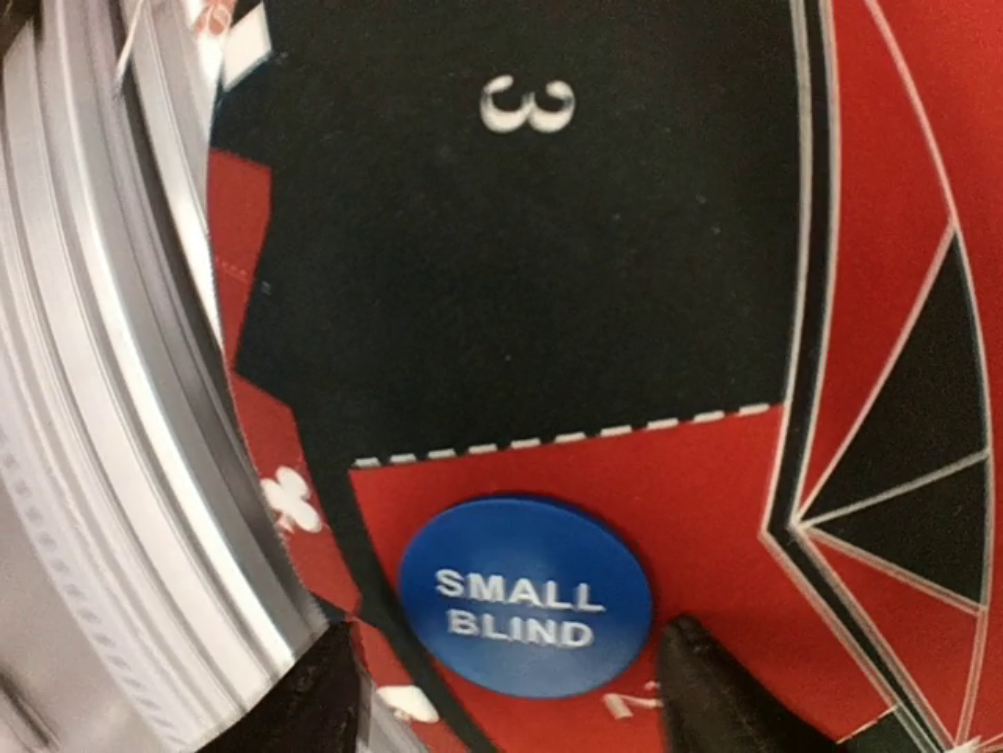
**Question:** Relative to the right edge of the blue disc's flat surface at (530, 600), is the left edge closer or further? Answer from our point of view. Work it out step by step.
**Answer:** Normal (right, down, forward): (-0.21, 0.22, -0.95)
Result: Further.

